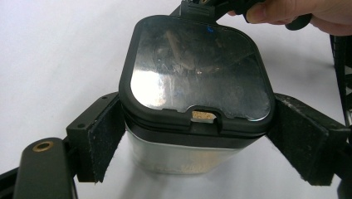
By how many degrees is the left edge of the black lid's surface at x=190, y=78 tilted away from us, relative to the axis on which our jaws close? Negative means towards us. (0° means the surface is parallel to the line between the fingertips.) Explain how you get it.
Normal (right, down, forward): x=0.15, y=-0.49, z=-0.86
Line between the fingertips: x=1.00, y=0.00, z=0.00
Result: -8
